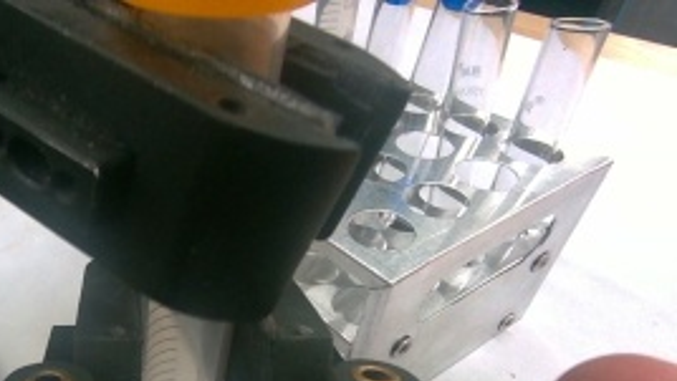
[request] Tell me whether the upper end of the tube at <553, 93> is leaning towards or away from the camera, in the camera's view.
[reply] Towards
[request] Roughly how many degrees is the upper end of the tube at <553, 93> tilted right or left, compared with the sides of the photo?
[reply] Right by 22 degrees
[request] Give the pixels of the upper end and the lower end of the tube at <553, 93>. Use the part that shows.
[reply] <584, 18> and <526, 159>
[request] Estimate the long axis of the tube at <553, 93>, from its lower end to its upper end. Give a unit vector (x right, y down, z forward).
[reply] x=0.09, y=-0.83, z=-0.55
